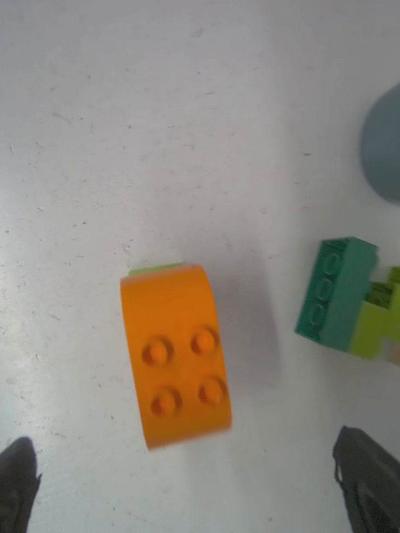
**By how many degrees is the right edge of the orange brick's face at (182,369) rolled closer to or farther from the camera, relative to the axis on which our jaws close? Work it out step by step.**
Normal (right, down, forward): x=0.25, y=-0.04, z=-0.97
Line between the fingertips: x=0.99, y=0.01, z=0.11
Result: farther from the camera by 8 degrees

